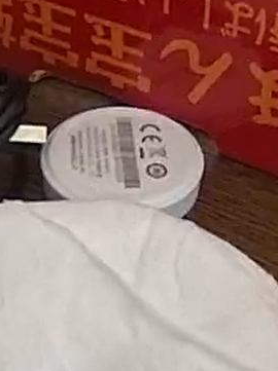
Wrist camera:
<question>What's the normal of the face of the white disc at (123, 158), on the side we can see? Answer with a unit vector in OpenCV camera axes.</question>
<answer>x=0.06, y=-0.73, z=-0.68</answer>
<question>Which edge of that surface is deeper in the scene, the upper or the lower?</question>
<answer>Upper.</answer>
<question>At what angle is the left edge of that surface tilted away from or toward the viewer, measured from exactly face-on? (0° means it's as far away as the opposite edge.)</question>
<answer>4° toward.</answer>
